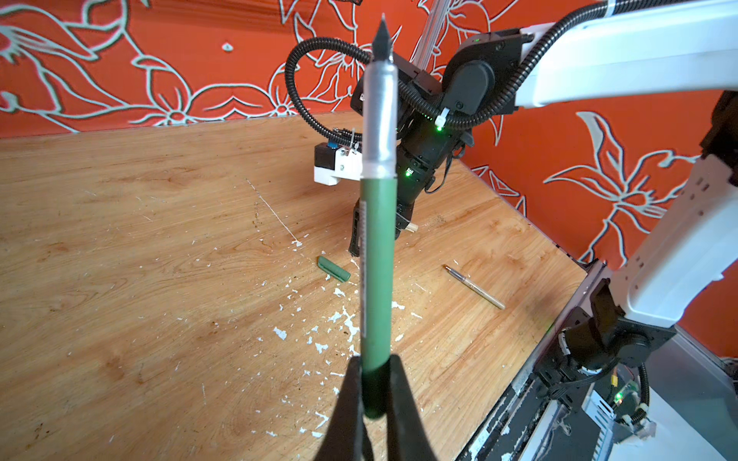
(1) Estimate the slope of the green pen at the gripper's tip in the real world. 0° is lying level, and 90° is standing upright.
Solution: 50 degrees.
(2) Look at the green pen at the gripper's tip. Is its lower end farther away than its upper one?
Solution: Yep.
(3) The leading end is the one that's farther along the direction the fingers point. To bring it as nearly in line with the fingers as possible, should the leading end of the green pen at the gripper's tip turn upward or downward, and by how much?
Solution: Turn it 72 degrees down.
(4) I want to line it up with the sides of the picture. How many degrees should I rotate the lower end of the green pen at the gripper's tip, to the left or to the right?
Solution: Turn it 1 degree right.
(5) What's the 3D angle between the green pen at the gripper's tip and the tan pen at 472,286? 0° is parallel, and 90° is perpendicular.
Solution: 61 degrees.
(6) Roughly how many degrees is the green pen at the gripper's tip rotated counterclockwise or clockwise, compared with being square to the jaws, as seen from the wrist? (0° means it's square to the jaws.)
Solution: 1 degree CW.
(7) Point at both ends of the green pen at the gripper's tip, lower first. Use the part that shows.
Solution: 375,417 and 382,17
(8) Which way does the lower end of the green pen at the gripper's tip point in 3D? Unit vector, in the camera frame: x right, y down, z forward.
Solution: [-0.01, 0.98, 0.17]
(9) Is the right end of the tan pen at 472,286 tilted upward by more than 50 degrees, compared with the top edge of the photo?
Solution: Nope.
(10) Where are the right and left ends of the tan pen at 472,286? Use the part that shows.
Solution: 504,308 and 443,265
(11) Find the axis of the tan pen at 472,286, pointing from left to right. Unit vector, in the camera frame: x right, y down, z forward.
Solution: [0.81, 0.55, -0.23]
